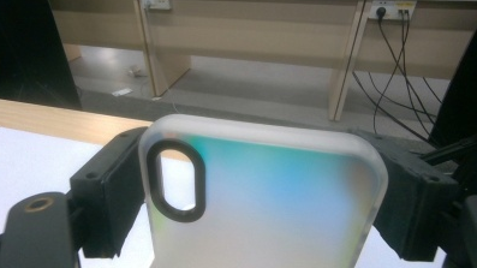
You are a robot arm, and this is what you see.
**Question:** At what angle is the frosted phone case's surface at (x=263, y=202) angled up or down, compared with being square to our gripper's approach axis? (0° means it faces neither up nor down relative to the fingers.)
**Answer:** 6° down

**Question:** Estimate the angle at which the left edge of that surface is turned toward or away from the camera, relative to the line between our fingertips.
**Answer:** 8° away

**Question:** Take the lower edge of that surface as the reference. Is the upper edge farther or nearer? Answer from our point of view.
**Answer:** Nearer

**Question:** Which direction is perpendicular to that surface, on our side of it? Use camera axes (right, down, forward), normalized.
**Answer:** (-0.09, 0.43, -0.90)

